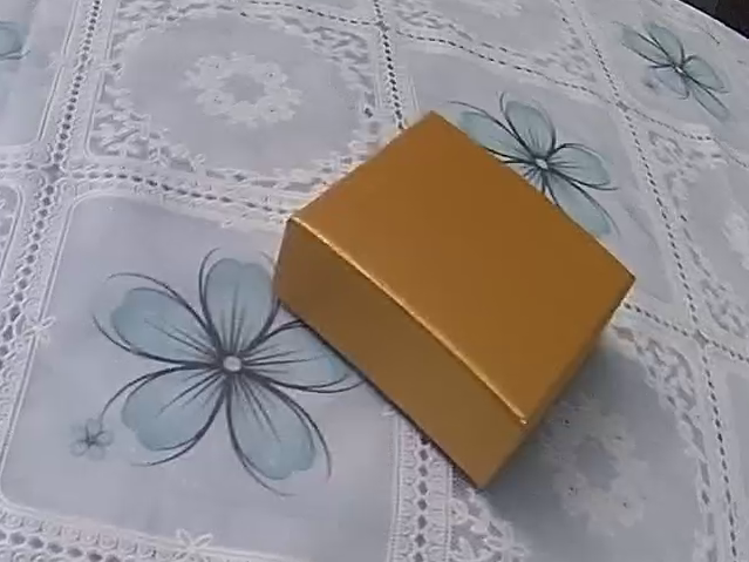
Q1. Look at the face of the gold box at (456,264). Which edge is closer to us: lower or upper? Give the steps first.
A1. Normal (right, down, forward): x=0.27, y=-0.64, z=-0.72
Result: lower

